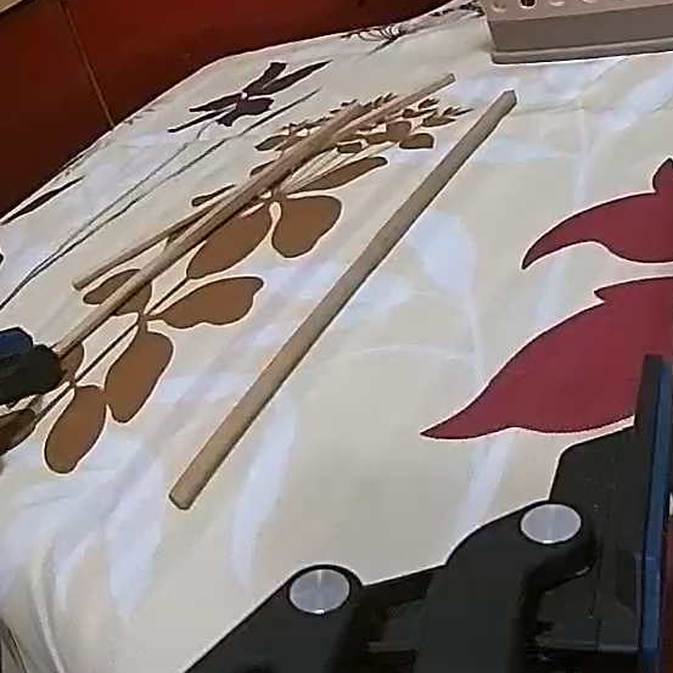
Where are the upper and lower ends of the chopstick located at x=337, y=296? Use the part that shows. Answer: x=516, y=93 and x=177, y=506
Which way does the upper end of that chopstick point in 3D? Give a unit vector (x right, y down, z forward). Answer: (0.55, -0.68, 0.50)
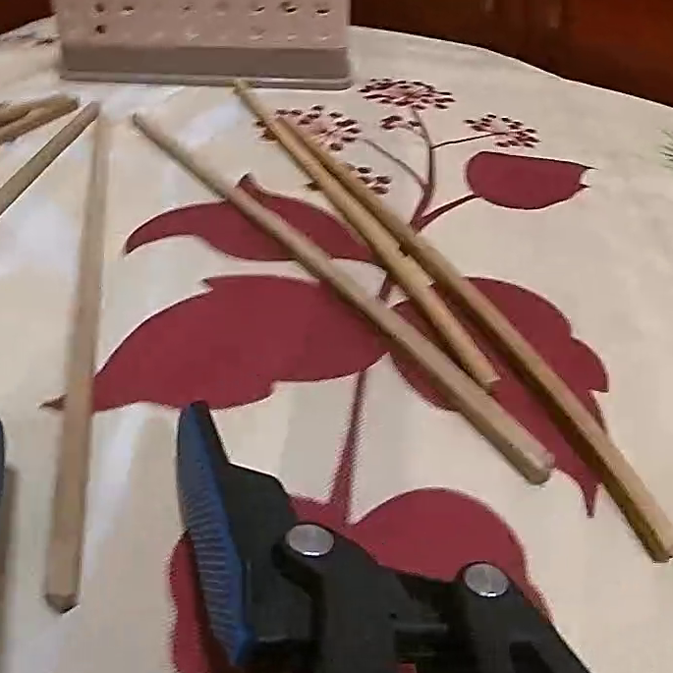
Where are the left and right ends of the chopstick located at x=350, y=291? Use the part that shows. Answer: x=132, y=120 and x=548, y=476
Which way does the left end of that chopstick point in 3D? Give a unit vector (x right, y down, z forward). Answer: (-0.62, -0.57, 0.54)
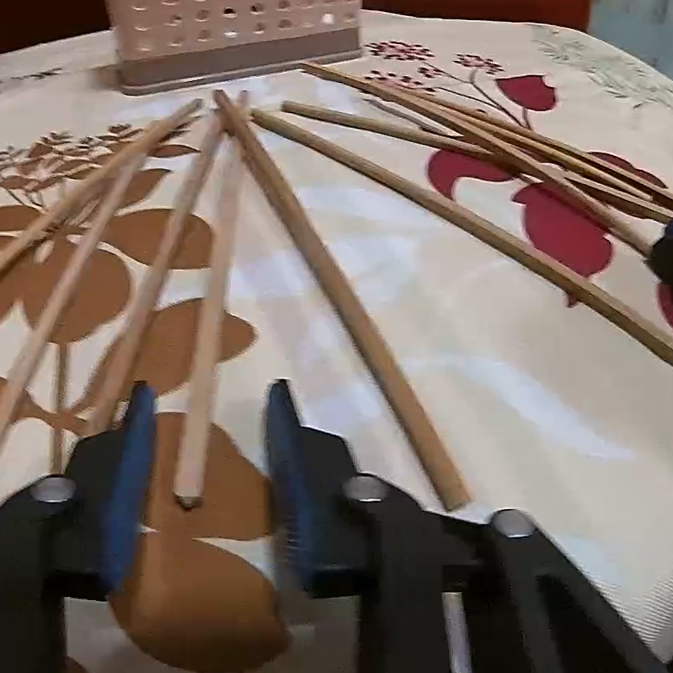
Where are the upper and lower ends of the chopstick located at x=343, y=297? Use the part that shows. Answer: x=212, y=93 and x=458, y=507
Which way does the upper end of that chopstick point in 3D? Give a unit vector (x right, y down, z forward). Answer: (-0.39, -0.73, 0.57)
